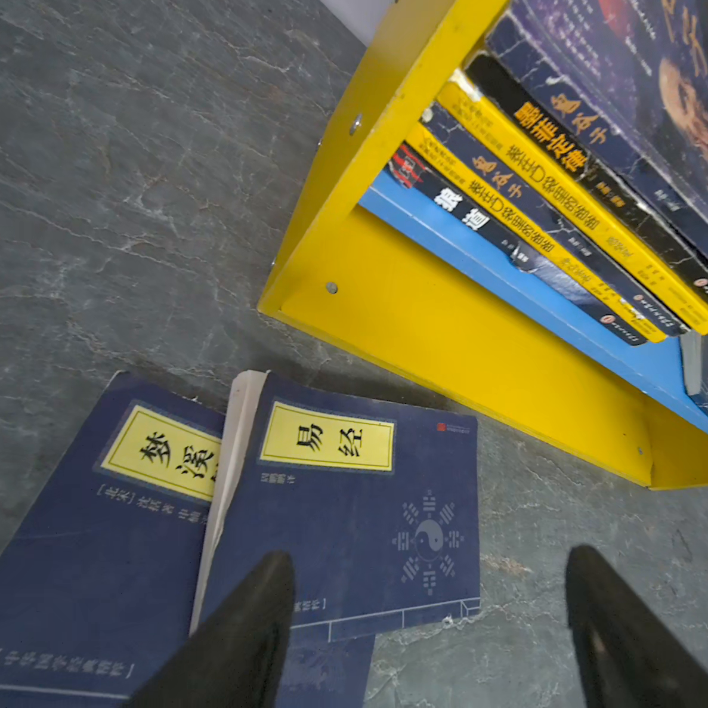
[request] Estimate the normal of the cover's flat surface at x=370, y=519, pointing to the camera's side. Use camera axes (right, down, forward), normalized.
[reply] [0.51, -0.28, -0.81]
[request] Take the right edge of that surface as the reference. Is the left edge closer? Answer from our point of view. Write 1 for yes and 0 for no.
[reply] 1
